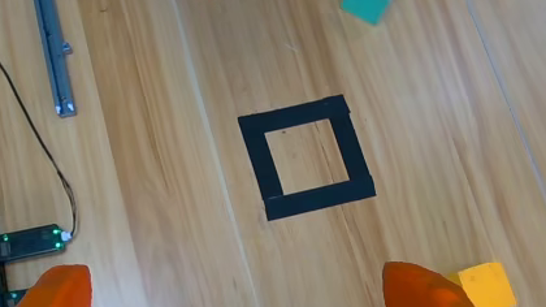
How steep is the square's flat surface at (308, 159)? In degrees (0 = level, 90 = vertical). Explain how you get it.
Normal (right, down, forward): x=0.14, y=-0.38, z=-0.92
Up: x=0.14, y=-0.38, z=-0.92
Result: 0°.
